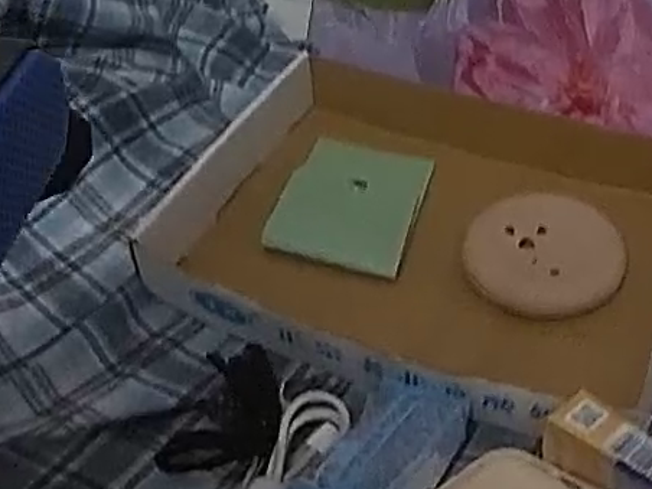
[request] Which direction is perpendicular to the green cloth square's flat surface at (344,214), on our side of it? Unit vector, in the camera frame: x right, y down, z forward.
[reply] [0.05, -0.68, -0.73]
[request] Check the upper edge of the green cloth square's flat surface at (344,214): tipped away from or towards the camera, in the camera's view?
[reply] Away
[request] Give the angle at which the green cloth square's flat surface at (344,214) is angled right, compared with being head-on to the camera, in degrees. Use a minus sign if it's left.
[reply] 5
